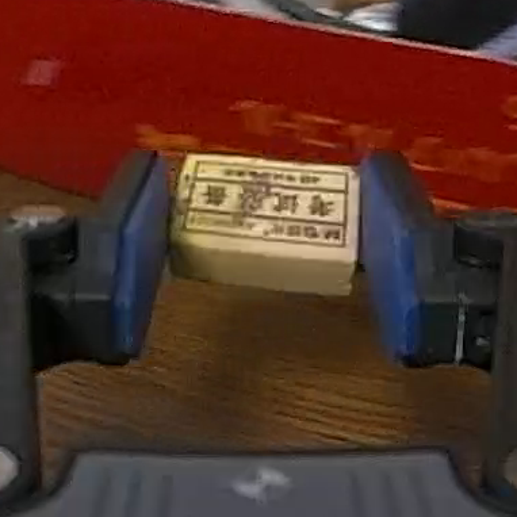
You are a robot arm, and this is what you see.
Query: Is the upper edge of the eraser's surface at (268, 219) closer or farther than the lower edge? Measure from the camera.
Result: Farther
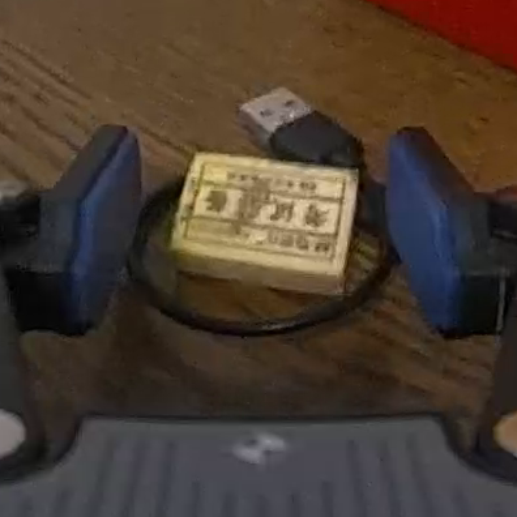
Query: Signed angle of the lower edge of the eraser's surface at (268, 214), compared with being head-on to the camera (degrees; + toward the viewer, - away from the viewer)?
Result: 28
